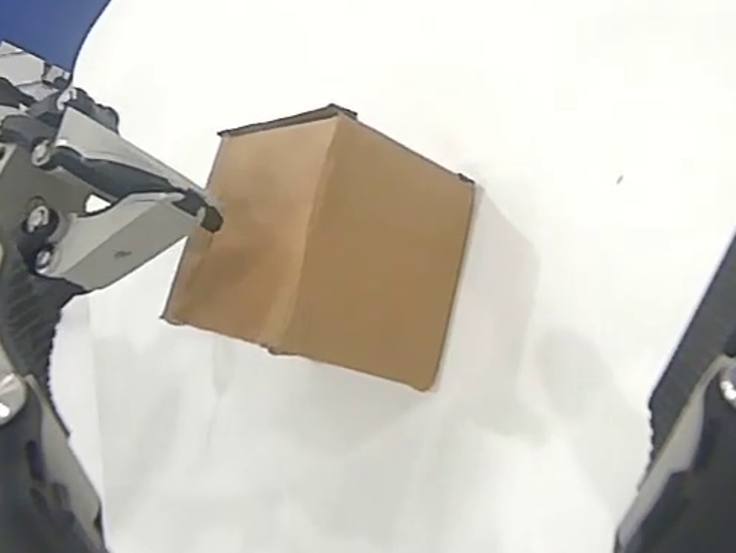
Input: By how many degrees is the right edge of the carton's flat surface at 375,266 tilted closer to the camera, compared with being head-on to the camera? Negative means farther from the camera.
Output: -42
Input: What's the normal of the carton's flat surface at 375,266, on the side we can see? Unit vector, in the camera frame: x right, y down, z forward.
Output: [0.65, 0.09, -0.75]
